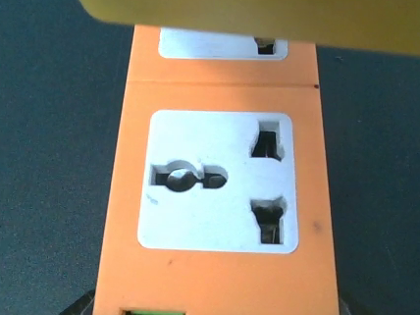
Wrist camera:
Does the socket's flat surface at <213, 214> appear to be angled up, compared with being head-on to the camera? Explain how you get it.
Normal (right, down, forward): x=-0.02, y=-0.39, z=-0.92
Result: Yes.
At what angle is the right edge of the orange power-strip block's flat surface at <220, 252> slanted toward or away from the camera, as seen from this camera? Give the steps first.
Normal (right, down, forward): x=-0.02, y=-0.38, z=-0.92
Result: 0°.
